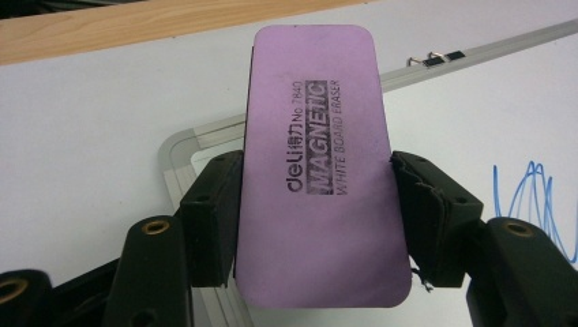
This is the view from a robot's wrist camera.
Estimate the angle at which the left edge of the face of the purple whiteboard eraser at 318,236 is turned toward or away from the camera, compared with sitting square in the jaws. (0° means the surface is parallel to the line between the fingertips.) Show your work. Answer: Normal (right, down, forward): [-0.05, -0.38, -0.92]
Line between the fingertips: [1.00, 0.00, 0.00]
Result: 3° away.
